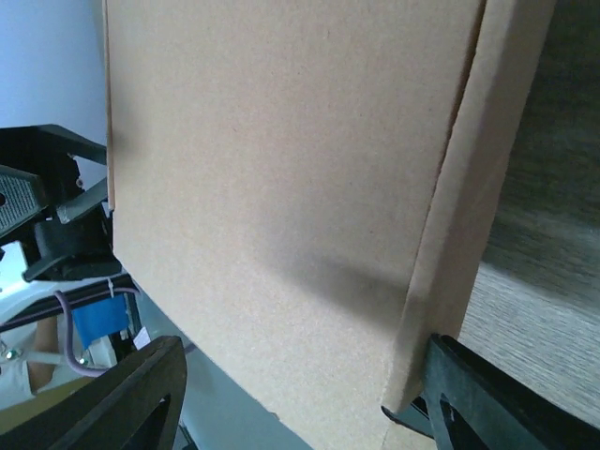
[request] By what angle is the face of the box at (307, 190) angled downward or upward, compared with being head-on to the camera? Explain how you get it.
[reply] Normal (right, down, forward): (-0.71, 0.11, -0.70)
Result: Downward by 4 deg.
